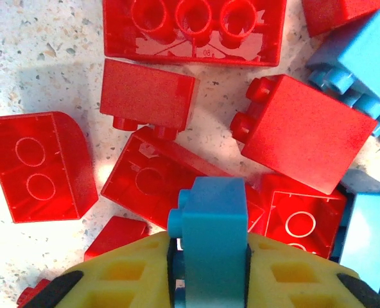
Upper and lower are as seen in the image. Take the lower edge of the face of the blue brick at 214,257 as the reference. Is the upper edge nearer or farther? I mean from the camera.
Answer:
nearer
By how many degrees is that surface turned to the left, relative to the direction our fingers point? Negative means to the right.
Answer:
2
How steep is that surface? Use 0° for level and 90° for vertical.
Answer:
1°
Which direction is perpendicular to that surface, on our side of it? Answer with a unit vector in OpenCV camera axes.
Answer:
x=-0.11, y=0.28, z=-0.95
